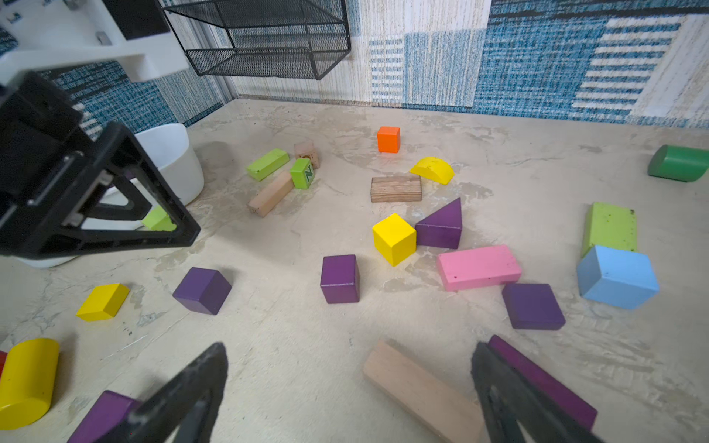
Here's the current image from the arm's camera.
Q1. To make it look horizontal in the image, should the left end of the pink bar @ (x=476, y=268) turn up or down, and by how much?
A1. turn it 8° up

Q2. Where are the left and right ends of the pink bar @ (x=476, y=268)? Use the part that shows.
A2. (x=438, y=274) and (x=519, y=263)

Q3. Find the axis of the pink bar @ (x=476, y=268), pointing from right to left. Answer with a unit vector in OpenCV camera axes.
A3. [-0.99, 0.14, 0.05]

